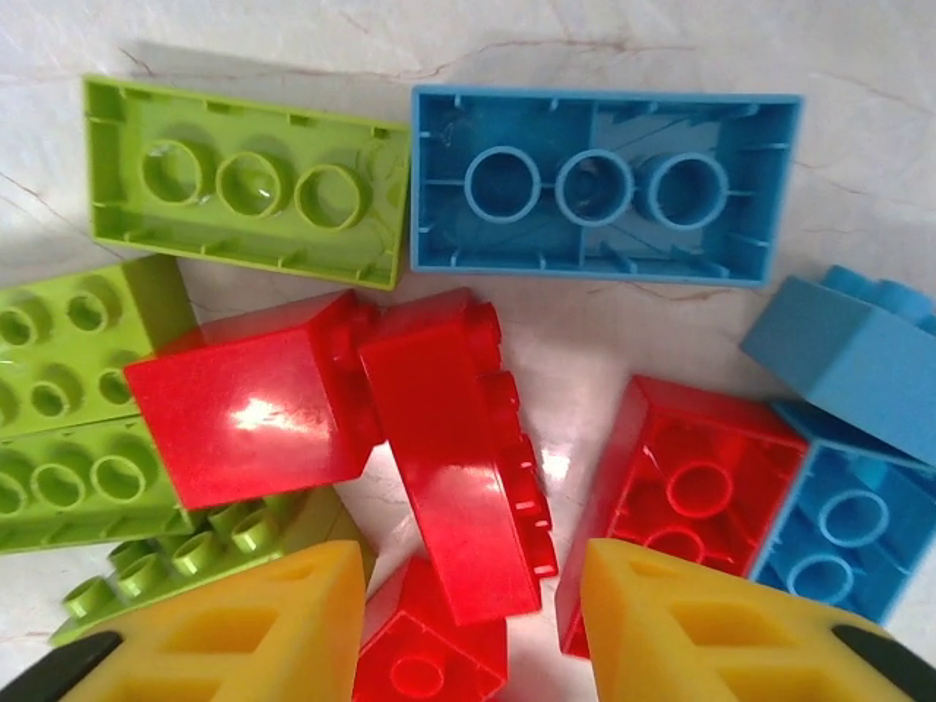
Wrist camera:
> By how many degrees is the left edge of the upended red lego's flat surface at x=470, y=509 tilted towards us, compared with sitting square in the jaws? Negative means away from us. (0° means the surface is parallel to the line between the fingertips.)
-3
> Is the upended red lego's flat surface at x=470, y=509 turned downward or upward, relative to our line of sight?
Downward.
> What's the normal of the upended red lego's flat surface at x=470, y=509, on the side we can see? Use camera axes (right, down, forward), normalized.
x=-0.05, y=0.31, z=-0.95
